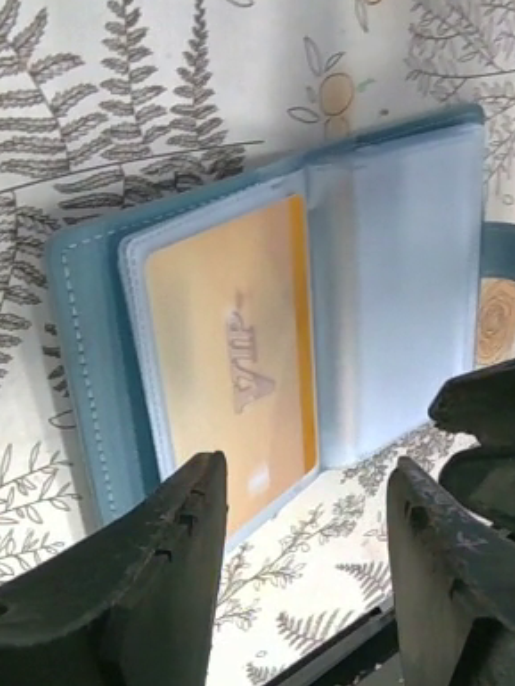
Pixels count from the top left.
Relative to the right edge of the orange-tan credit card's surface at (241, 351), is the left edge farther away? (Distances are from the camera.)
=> nope
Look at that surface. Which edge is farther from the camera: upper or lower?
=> lower
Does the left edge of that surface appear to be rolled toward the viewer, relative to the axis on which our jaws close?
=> yep
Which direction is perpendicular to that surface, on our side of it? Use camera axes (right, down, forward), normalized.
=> x=0.72, y=0.26, z=-0.64
